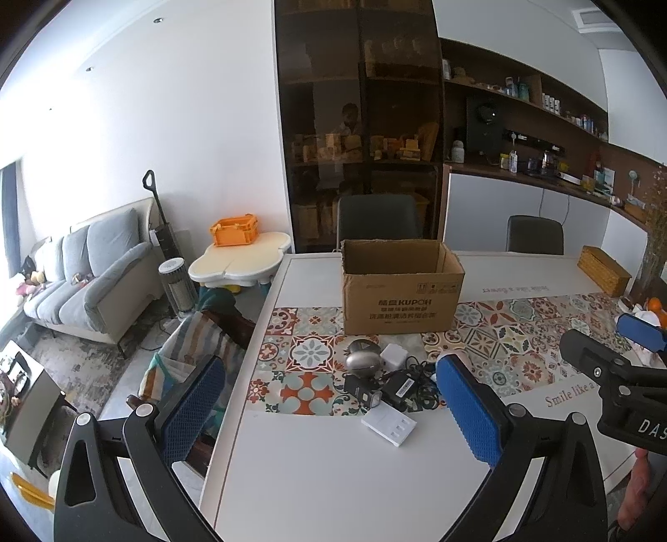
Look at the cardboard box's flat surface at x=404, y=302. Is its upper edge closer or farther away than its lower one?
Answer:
Closer
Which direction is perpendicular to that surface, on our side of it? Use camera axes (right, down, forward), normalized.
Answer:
[-0.04, 0.53, -0.84]
